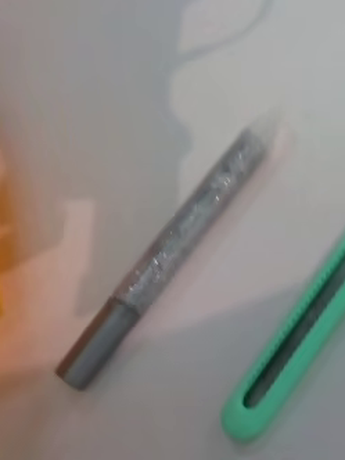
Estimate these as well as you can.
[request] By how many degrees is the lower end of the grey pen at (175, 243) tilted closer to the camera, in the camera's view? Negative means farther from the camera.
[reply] 6
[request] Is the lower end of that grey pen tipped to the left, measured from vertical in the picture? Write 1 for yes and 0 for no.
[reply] 1
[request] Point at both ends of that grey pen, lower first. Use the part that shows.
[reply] (65, 382) and (275, 117)
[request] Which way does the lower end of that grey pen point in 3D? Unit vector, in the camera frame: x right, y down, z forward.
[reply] (-0.61, 0.78, -0.11)
